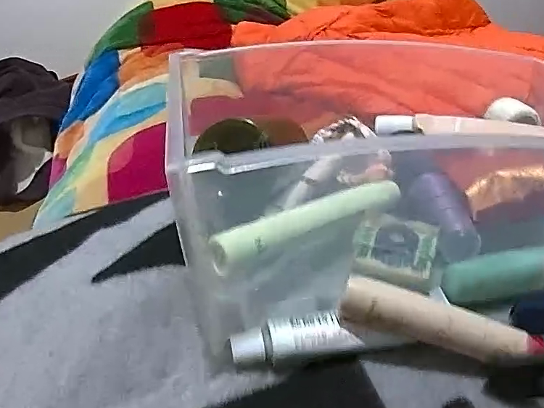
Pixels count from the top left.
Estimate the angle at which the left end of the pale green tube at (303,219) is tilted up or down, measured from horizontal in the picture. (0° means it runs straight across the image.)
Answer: 21° down
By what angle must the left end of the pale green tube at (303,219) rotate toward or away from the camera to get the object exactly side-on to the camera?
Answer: turn it 5° away from the camera
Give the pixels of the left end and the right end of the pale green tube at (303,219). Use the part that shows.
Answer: (211,257) and (398,186)
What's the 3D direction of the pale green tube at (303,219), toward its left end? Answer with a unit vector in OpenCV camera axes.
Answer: x=-0.93, y=0.36, z=-0.04
